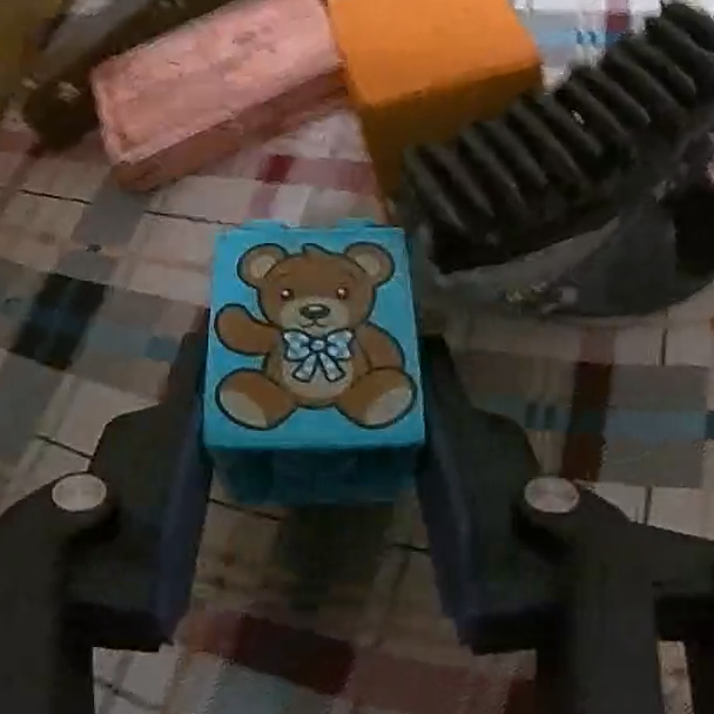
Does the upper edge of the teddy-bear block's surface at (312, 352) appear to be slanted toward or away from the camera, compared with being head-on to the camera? Away
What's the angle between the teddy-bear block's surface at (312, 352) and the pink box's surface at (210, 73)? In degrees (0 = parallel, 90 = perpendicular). 13 deg
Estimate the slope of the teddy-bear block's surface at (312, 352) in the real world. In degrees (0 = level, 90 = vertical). 14 deg
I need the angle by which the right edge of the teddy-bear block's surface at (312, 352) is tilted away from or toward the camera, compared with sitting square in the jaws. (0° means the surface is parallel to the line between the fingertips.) 2 deg toward
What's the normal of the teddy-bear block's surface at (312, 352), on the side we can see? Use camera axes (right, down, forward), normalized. (0.02, -0.44, -0.90)
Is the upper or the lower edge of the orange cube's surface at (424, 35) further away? Upper
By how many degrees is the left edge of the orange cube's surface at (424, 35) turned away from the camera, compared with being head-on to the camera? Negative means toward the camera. 11
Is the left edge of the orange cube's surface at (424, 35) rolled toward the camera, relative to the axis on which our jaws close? Nope
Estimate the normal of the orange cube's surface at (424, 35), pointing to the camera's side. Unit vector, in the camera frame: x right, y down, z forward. (-0.18, -0.41, -0.89)
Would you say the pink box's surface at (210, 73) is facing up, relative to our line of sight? Yep
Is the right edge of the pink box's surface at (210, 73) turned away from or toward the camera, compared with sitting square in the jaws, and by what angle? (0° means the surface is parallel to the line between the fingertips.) 14 deg toward
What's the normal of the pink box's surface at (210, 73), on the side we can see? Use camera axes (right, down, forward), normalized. (-0.18, -0.34, -0.92)
